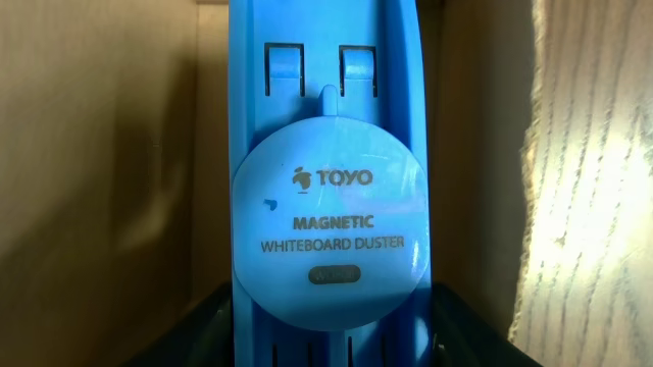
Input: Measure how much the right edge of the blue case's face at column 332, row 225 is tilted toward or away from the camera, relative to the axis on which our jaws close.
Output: 3 degrees away from the camera
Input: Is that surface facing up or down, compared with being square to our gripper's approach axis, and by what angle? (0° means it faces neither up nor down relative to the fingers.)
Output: 28 degrees up
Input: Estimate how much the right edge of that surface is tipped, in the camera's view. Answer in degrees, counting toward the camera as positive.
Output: -4
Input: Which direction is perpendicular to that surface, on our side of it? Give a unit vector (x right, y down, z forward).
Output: x=0.05, y=-0.03, z=-1.00
